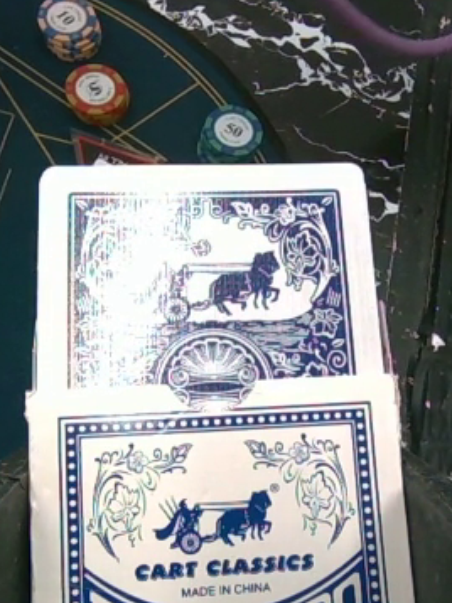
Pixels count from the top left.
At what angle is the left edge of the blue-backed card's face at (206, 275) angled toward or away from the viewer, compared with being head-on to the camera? 1° toward
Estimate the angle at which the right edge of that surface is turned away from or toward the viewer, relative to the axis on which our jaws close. 2° away
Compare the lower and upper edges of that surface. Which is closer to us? lower
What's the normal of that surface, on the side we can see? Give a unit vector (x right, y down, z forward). (0.04, -0.35, -0.93)
